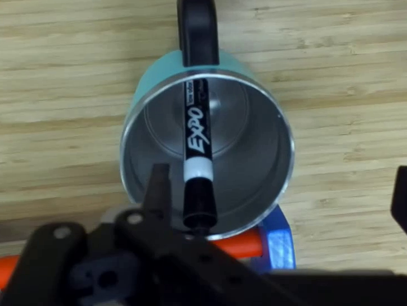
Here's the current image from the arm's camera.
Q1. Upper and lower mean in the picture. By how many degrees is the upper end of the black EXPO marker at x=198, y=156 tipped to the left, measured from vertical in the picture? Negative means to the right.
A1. 1

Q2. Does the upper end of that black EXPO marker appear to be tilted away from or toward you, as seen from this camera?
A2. away

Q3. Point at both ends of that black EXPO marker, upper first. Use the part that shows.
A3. x=197, y=78 and x=199, y=235

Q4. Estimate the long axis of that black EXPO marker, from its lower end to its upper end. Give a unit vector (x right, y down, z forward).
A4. [-0.02, -0.85, 0.52]

